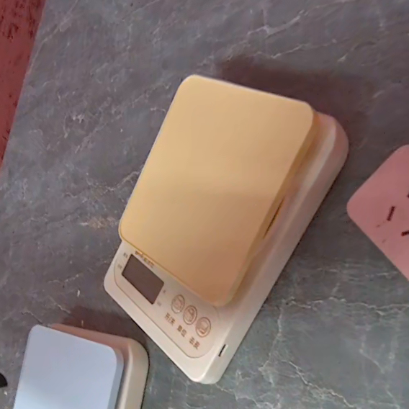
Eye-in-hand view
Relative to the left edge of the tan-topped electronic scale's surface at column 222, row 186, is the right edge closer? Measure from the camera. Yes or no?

yes

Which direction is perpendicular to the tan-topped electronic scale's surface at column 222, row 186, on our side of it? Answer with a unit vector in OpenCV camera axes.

[-0.61, -0.31, -0.73]

